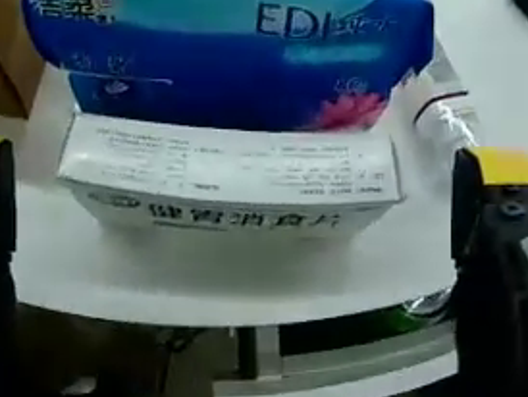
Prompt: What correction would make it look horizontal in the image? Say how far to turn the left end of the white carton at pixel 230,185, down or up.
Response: turn it 4° down

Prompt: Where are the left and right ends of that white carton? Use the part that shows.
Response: 60,159 and 402,184

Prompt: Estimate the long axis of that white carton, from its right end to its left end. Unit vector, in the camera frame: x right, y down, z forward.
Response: [-0.99, -0.06, -0.09]

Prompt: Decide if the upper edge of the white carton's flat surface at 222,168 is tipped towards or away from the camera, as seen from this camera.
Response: away

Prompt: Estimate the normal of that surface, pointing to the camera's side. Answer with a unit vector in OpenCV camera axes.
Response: [0.10, -0.30, -0.95]

